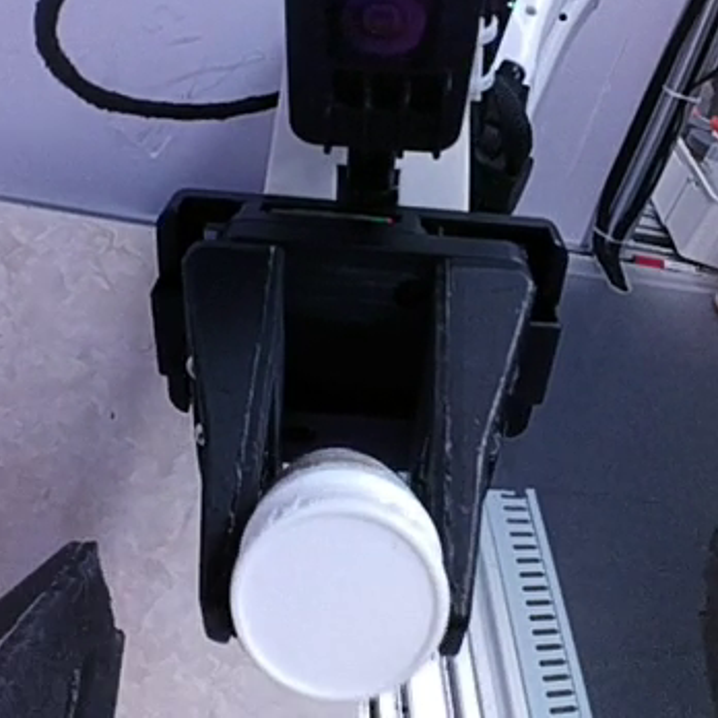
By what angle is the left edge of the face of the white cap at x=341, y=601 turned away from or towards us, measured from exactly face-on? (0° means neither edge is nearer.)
3° away.
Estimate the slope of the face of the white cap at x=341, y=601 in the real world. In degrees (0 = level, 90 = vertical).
46°.
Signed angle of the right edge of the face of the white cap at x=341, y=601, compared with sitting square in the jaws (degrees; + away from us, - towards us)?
2
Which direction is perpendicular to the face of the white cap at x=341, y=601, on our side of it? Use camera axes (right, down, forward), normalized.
[-0.02, -0.04, -1.00]
